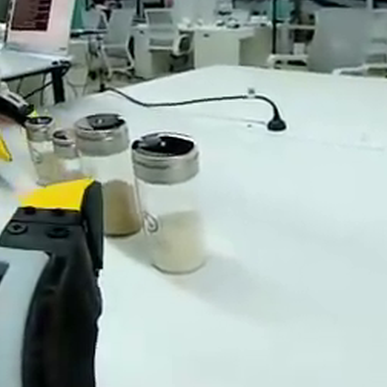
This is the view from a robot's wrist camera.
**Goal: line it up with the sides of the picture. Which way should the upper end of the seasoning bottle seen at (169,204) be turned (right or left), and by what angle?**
turn it 11 deg right

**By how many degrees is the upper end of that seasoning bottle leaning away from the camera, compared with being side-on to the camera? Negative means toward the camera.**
-34

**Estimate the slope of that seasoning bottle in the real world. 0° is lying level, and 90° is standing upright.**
88 deg

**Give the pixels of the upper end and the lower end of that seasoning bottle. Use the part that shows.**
(158,135) and (184,273)

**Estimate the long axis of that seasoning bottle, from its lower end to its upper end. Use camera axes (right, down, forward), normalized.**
x=-0.10, y=-0.85, z=-0.51

